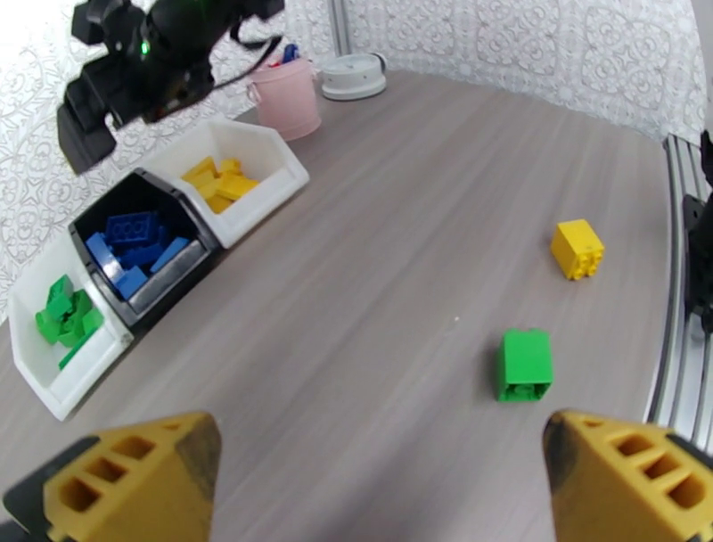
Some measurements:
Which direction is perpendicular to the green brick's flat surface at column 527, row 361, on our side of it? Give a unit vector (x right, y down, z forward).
x=-0.15, y=-0.66, z=-0.73

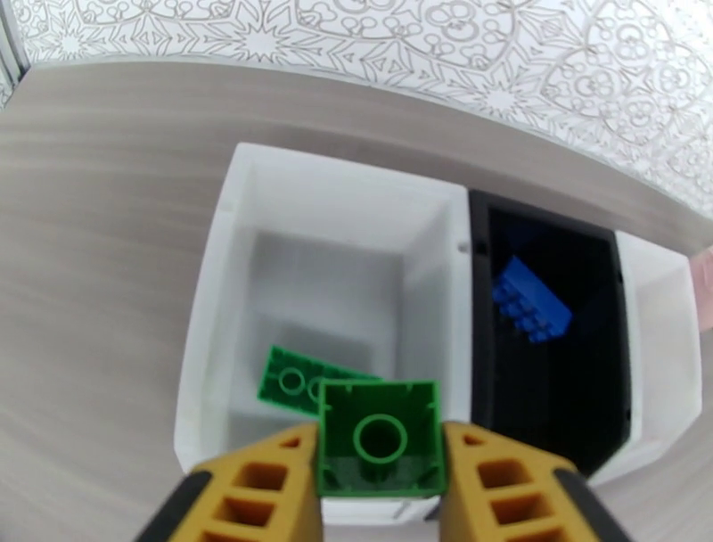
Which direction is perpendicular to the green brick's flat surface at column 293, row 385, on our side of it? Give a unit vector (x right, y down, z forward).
x=0.21, y=-0.28, z=-0.94

